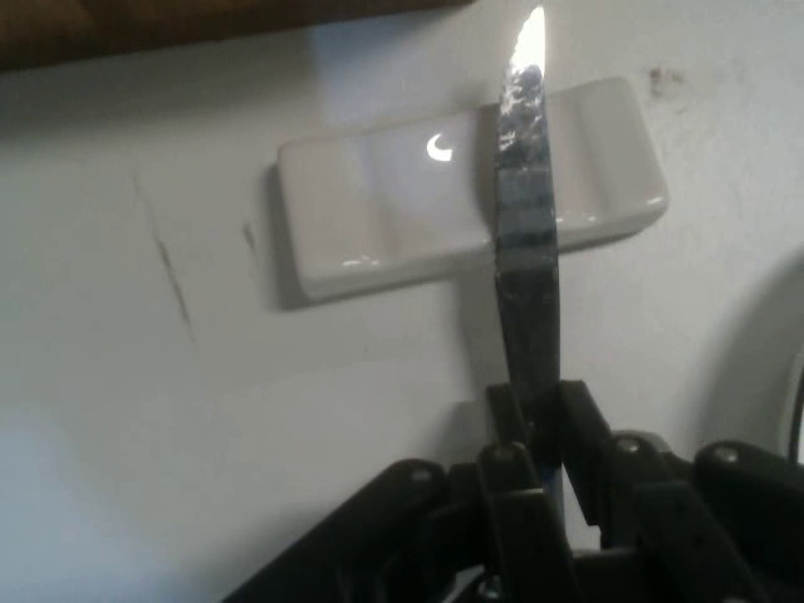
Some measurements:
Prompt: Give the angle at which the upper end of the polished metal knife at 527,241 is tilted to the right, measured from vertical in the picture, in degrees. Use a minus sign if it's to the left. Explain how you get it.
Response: Ends: upper 520,6; lower 535,465
Result: -2

